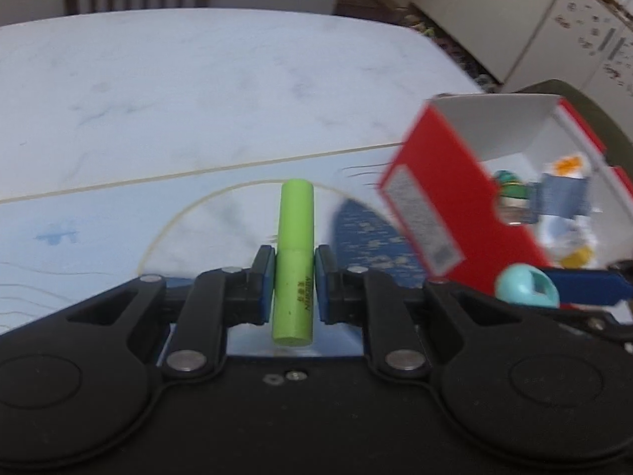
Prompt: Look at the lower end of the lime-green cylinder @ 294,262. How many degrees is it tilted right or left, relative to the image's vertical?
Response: left by 2 degrees

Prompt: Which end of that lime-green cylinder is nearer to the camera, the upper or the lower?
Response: the lower end

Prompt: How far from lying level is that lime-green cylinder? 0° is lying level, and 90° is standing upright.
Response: 0 degrees

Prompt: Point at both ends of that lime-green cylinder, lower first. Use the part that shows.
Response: 291,345 and 297,179

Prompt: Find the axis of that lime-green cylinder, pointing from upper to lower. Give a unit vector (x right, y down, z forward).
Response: x=0.00, y=0.85, z=-0.52

